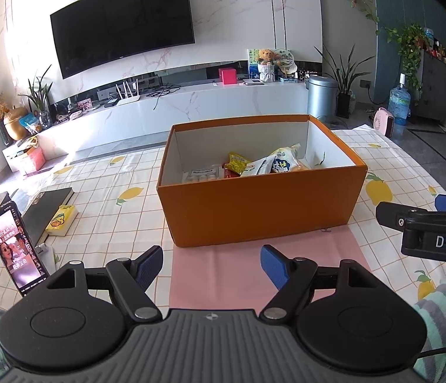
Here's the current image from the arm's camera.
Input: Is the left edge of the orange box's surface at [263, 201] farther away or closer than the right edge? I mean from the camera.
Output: Closer
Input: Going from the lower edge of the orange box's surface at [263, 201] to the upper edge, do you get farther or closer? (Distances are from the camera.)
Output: Closer
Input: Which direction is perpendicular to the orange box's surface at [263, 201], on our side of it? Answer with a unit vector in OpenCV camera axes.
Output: [0.09, 0.61, -0.79]
